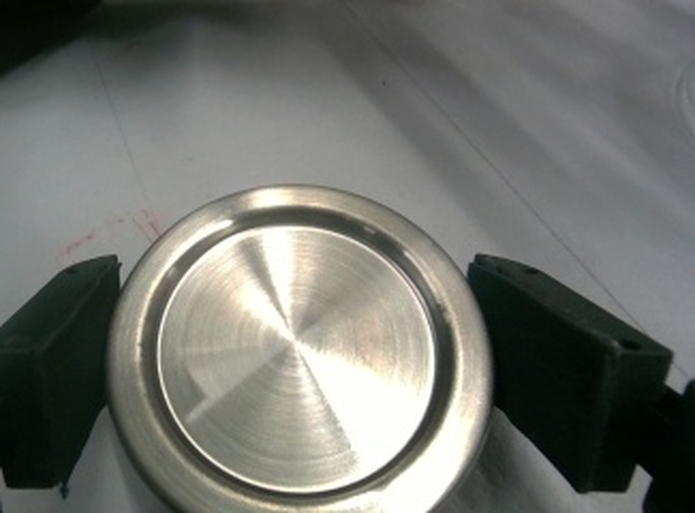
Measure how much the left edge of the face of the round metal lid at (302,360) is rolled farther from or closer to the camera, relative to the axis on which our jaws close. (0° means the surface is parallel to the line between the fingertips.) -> 5° farther from the camera
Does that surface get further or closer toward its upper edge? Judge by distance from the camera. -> further
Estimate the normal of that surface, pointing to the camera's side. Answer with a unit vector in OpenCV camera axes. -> [0.10, -0.48, -0.87]
